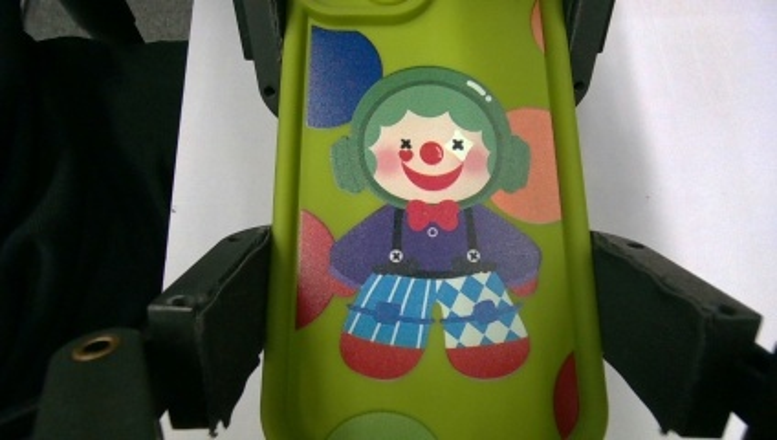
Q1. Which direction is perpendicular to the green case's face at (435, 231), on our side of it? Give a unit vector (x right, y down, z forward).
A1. (0.00, -0.21, -0.98)

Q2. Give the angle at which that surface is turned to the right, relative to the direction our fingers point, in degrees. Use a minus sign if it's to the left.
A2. -1

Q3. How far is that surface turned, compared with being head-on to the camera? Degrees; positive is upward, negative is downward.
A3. 11

